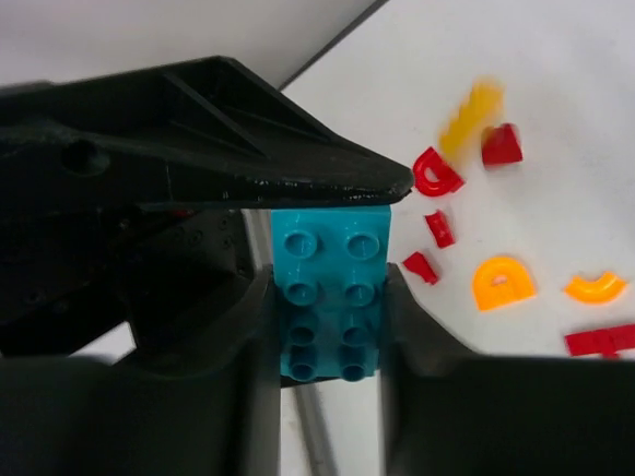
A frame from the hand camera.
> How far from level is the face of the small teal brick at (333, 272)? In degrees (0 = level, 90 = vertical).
54 degrees
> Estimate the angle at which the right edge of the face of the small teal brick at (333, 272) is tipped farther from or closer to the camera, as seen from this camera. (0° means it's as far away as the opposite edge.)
0 degrees
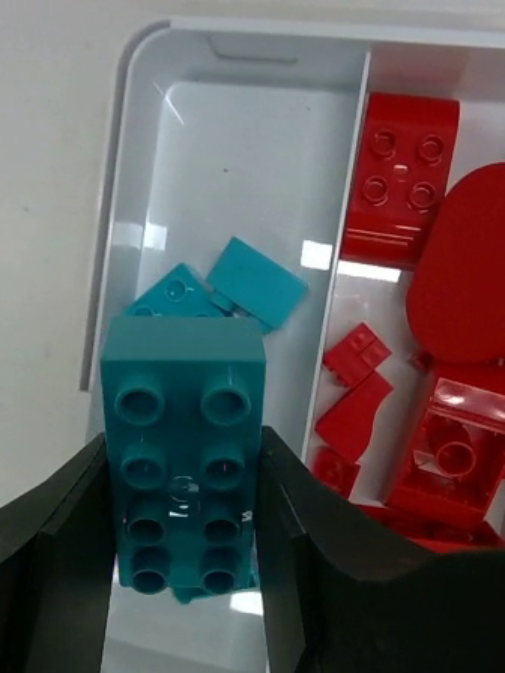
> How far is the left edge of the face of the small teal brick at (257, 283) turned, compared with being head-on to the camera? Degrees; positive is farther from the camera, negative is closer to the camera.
5
